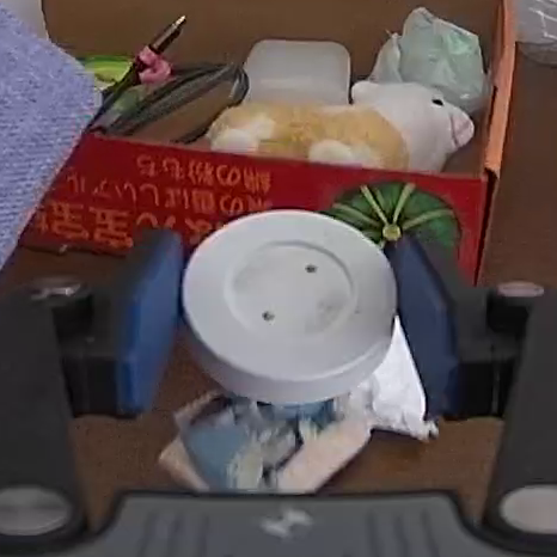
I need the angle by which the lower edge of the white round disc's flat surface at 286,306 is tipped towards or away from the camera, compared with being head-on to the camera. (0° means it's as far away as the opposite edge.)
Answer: towards by 27 degrees
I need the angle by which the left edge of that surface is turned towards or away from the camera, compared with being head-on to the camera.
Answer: towards by 1 degree
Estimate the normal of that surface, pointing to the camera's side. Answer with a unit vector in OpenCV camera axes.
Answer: x=0.02, y=-0.48, z=-0.88
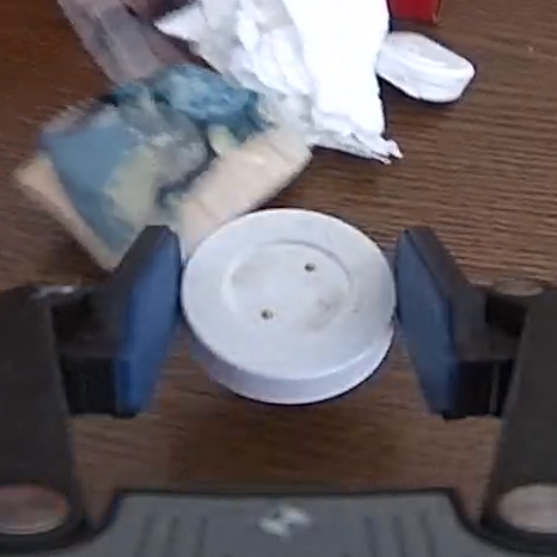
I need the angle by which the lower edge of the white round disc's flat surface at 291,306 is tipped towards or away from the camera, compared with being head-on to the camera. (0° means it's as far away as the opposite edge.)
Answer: towards by 33 degrees
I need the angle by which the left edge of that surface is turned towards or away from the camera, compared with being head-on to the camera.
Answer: 0 degrees
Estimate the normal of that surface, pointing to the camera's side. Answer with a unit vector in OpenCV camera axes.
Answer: x=-0.01, y=-0.58, z=-0.82
